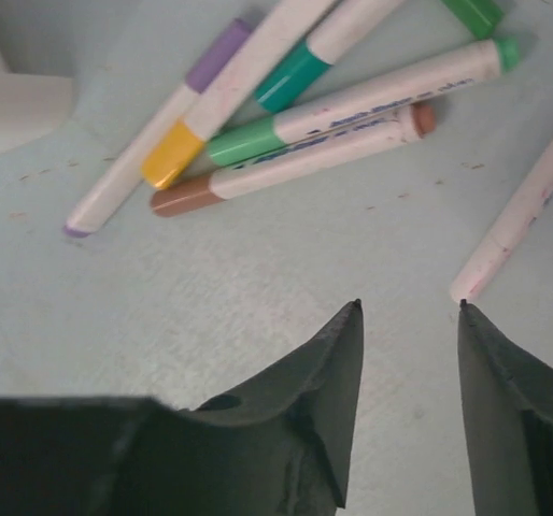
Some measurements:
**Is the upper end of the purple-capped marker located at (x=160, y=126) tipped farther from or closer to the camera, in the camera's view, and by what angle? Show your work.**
Ends: upper (x=243, y=21); lower (x=73, y=237)
Axis, lower to upper (right, down, forward): x=0.60, y=-0.59, z=-0.54
Result: 31° closer to the camera

